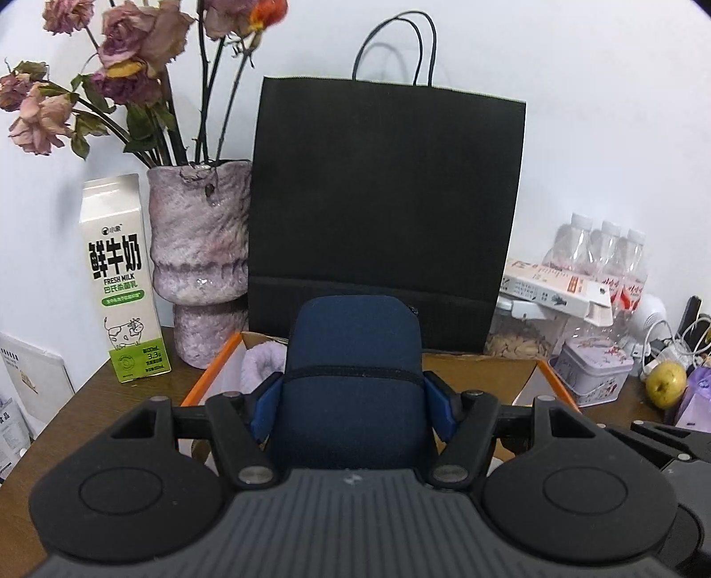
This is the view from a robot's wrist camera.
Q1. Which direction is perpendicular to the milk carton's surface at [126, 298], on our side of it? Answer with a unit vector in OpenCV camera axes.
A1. (0.58, 0.33, -0.74)

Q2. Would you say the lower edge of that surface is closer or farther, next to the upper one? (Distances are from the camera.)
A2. farther

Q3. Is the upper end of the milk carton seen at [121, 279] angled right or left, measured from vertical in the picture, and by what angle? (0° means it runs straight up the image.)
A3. 11 degrees left

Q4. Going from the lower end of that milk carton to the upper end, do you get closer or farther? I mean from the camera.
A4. closer

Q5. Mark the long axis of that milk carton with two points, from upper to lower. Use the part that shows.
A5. [108, 177] and [147, 379]

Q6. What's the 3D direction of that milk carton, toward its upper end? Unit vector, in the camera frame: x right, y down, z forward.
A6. (0.03, -0.93, -0.36)

